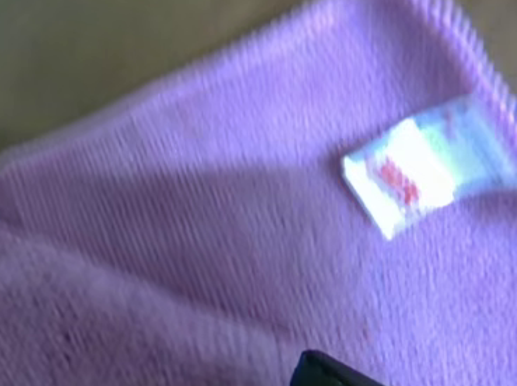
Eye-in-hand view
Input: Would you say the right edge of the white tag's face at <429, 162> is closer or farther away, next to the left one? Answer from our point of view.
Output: Farther away.
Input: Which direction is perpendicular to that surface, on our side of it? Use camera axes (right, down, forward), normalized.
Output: (0.12, -0.24, -0.96)
